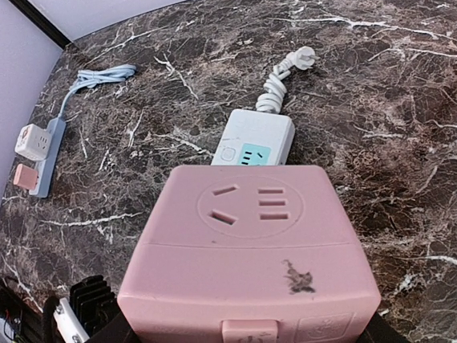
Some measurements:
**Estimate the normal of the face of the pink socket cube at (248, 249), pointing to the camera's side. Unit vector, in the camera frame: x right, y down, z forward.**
[-0.02, -0.85, -0.52]

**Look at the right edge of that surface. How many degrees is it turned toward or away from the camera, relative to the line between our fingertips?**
away by 2 degrees

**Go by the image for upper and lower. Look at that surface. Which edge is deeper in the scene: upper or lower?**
upper

